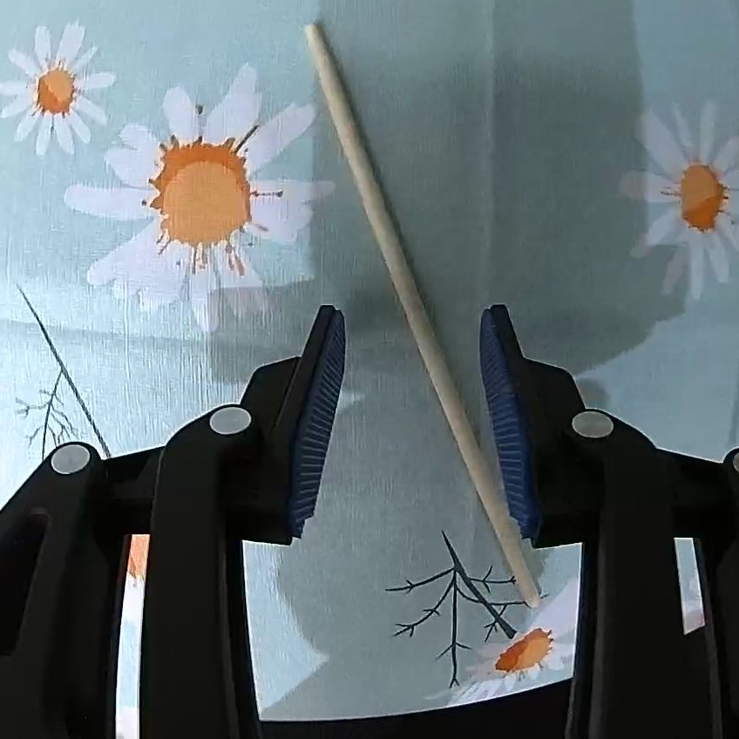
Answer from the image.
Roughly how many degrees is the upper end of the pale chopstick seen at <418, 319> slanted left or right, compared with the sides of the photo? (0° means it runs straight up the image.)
Left by 21°.
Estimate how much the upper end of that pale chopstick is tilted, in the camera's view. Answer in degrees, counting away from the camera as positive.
-20
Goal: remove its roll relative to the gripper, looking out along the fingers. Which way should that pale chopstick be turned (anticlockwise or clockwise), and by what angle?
Turn it clockwise by 22°.
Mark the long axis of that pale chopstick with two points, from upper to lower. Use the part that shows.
<309, 24> and <536, 606>
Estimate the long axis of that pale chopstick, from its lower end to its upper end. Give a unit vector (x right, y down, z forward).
x=-0.36, y=-0.89, z=-0.29
